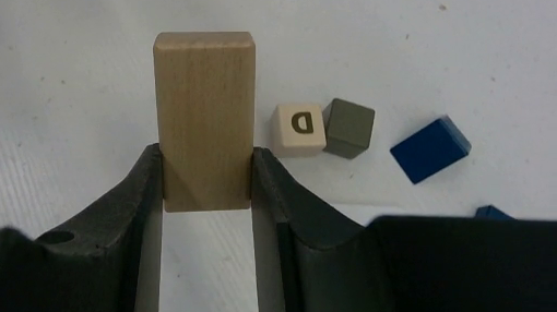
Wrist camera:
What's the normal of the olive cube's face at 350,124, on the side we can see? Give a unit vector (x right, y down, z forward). [0.20, -0.27, -0.94]
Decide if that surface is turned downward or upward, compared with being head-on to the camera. Up.
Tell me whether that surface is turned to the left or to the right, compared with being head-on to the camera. Right.
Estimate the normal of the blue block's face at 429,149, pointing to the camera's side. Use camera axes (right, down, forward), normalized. [-0.42, 0.15, -0.90]
